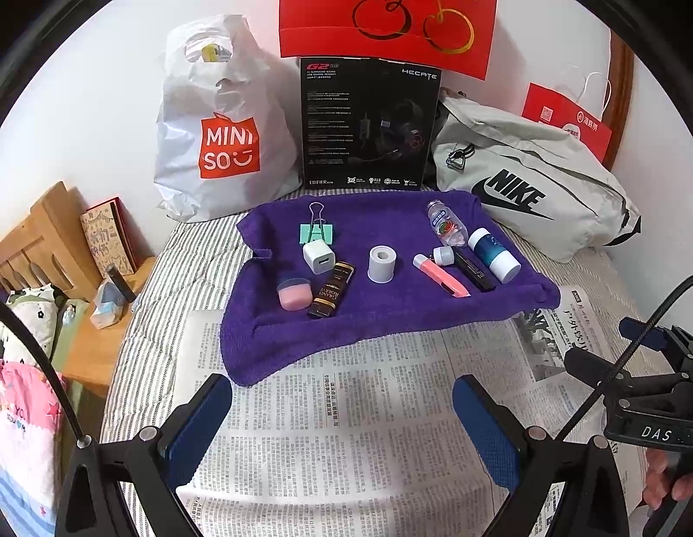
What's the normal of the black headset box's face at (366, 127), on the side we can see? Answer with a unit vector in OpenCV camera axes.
x=0.08, y=0.71, z=-0.70
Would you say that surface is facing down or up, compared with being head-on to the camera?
Down.
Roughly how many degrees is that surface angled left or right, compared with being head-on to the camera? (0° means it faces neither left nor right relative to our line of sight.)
9° right.
